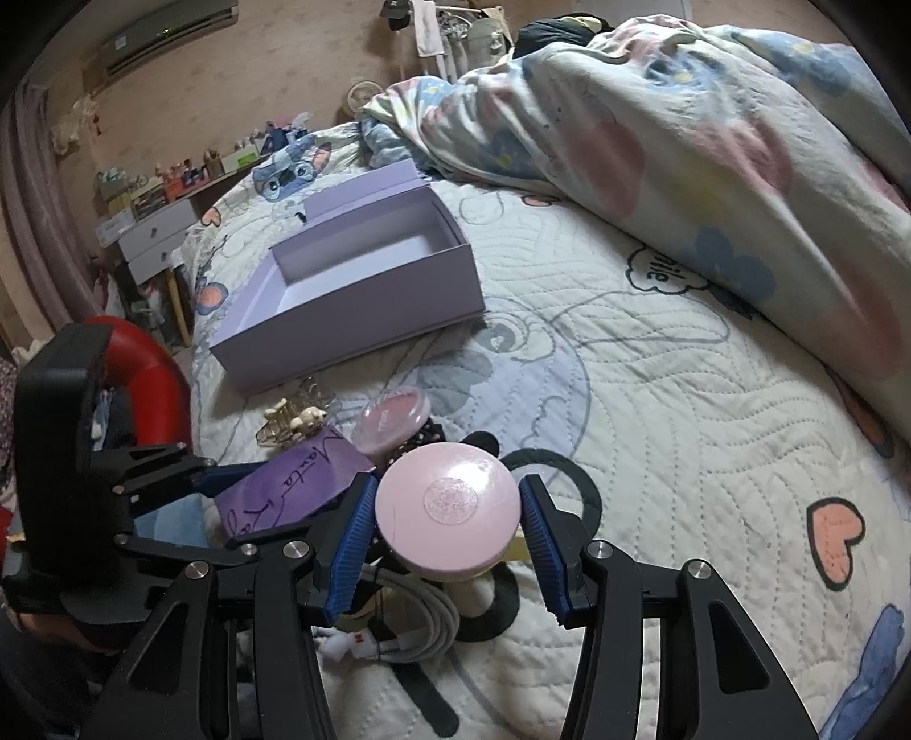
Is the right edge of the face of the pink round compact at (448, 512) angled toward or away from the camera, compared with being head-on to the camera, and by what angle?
4 degrees toward.

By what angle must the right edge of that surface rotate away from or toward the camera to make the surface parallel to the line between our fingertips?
Turn it 4 degrees away from the camera.

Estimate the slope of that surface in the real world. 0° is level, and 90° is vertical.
6 degrees.

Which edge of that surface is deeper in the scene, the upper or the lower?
Upper.

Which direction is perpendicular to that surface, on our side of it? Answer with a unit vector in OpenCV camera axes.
(-0.06, -0.69, -0.72)

